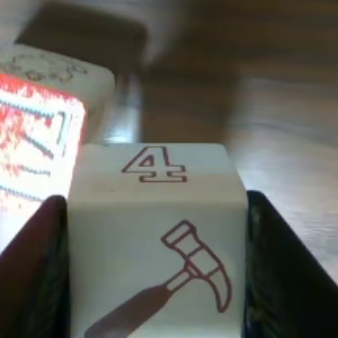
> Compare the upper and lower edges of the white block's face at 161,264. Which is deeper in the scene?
the lower edge
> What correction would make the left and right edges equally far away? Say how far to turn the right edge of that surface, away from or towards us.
turn it 1° towards us
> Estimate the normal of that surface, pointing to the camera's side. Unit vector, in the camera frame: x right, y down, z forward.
(0.03, 0.31, -0.95)
